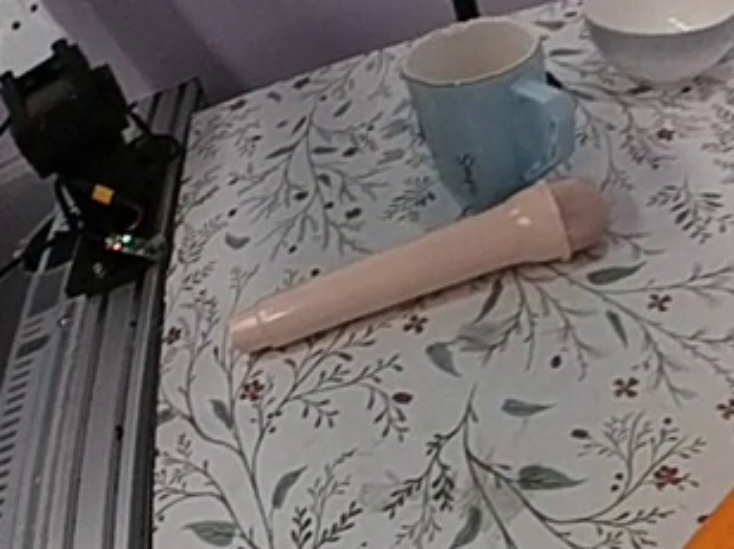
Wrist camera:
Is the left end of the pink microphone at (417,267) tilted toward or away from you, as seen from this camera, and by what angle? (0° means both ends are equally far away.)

Away by 7 deg.

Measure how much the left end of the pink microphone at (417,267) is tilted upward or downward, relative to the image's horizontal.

Down by 21 deg.

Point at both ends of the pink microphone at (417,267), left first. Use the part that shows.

(231,341) and (605,200)

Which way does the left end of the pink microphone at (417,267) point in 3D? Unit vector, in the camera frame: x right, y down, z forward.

x=-0.92, y=0.35, z=0.17

